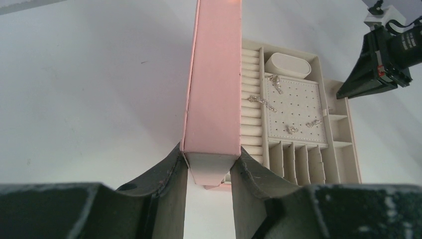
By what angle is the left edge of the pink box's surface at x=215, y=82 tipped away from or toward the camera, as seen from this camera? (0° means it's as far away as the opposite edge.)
3 deg toward the camera
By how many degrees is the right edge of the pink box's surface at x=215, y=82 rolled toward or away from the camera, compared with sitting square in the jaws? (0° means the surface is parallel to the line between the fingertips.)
2 deg away from the camera
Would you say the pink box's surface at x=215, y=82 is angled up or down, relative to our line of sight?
Up
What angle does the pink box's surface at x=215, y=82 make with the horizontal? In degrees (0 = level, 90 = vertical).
12 deg
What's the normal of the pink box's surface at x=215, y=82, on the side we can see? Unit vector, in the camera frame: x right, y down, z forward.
(0.02, -0.38, -0.93)
